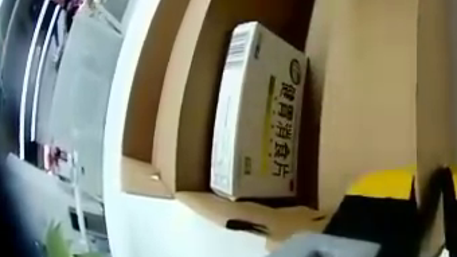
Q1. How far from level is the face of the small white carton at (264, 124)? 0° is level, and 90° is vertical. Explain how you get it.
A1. Normal (right, down, forward): (0.57, 0.06, -0.82)
Up: (-0.80, -0.18, -0.57)
Result: 90 deg.

